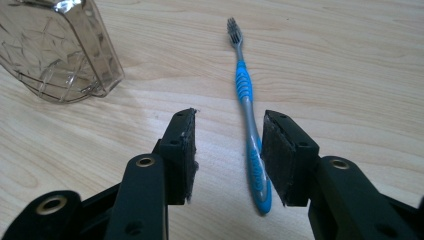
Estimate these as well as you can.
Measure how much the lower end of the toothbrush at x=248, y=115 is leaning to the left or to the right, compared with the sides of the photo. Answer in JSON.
{"direction": "right", "degrees": 9}

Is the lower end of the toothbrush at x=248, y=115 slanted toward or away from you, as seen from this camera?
toward

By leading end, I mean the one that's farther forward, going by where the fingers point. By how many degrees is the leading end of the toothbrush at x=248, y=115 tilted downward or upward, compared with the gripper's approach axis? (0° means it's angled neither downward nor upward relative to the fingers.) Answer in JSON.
{"direction": "up", "degrees": 38}

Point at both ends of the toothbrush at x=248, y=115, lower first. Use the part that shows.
x=264, y=213 and x=233, y=17

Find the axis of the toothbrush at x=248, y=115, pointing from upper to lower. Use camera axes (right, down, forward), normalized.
x=0.03, y=0.83, z=-0.56

